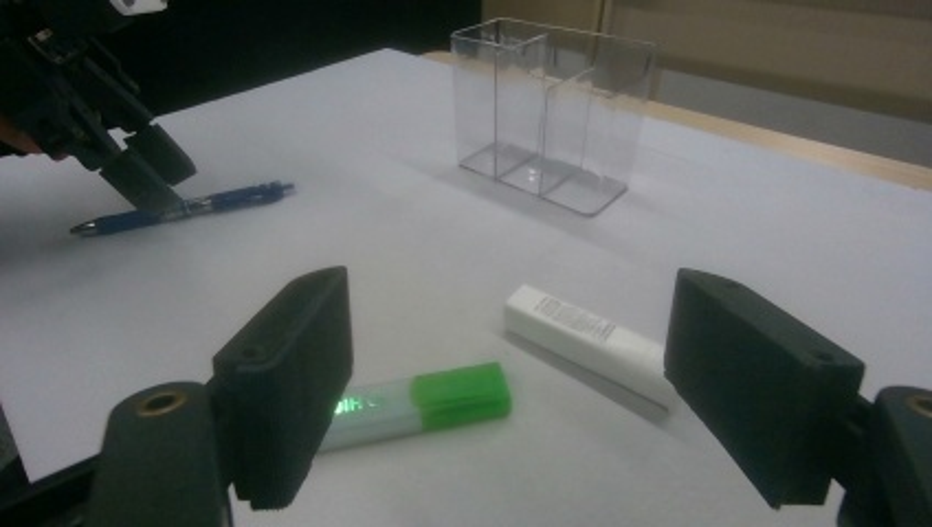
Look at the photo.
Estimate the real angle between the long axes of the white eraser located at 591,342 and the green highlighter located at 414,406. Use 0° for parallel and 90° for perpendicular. 53°
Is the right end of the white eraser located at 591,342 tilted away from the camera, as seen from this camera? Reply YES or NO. NO
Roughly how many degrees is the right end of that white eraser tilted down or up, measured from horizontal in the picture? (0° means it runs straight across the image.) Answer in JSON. {"direction": "down", "degrees": 26}
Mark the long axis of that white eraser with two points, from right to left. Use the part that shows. 684,387 and 508,301
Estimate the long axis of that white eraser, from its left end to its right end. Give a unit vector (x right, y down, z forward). [0.76, 0.36, -0.54]
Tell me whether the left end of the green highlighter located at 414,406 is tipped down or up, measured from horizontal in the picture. down
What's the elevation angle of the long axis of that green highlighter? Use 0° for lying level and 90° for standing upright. 1°
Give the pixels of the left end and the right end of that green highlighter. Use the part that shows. 316,425 and 507,388
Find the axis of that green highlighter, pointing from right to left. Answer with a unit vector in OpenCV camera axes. [-0.97, 0.14, -0.17]
